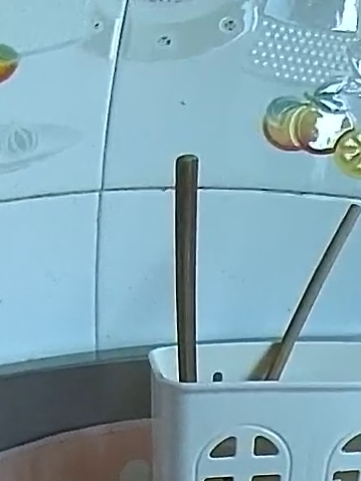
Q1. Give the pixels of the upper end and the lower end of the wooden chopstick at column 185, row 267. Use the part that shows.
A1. column 187, row 154 and column 187, row 382

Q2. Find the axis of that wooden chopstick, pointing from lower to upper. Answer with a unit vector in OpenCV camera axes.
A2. x=-0.03, y=-0.89, z=-0.45

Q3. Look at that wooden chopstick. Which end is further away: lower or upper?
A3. the lower end

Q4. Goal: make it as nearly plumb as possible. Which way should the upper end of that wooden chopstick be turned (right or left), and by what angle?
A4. turn it right by 4 deg

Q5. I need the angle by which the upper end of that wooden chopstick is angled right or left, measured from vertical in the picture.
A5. 0 deg

